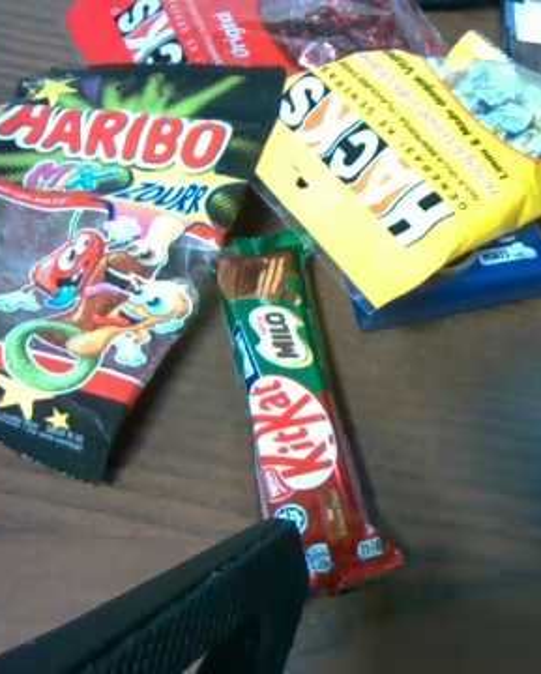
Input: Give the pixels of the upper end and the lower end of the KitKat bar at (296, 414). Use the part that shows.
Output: (252, 238) and (341, 591)
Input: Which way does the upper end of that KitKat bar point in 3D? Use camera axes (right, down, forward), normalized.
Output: [-0.17, -0.80, 0.58]
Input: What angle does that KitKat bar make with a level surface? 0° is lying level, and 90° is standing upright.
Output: 1 deg
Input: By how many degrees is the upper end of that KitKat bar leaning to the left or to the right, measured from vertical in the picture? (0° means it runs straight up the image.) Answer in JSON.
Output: {"direction": "left", "degrees": 14}
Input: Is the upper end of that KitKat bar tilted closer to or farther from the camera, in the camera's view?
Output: farther
